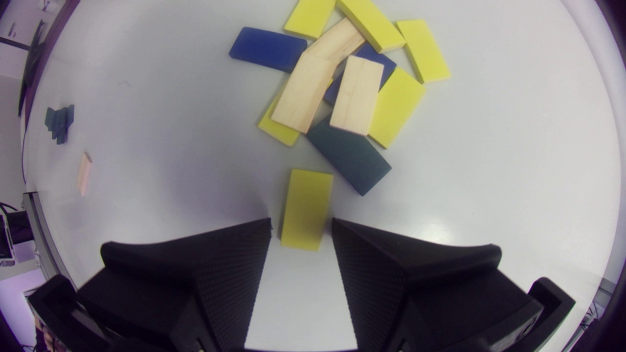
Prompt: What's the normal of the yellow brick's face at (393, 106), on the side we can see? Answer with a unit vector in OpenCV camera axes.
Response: (-0.07, 0.04, -1.00)

